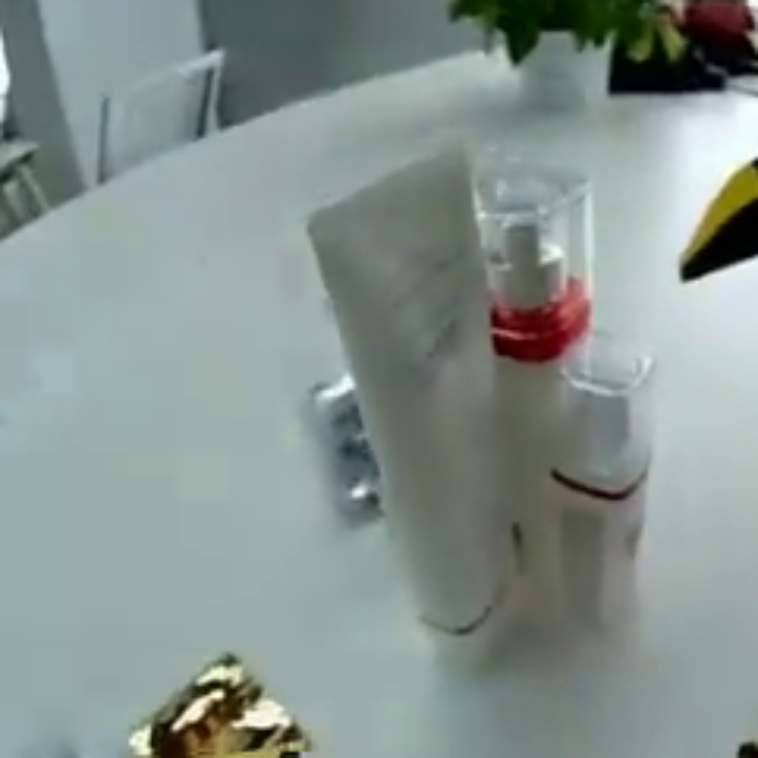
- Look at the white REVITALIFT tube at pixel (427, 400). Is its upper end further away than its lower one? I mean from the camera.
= No.
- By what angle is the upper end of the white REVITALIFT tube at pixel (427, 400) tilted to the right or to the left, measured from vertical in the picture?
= Left by 10°.
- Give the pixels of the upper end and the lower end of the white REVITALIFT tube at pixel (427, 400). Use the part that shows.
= (388, 161) and (472, 639)
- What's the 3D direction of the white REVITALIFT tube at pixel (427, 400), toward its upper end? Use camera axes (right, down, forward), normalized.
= x=-0.19, y=-0.84, z=-0.51
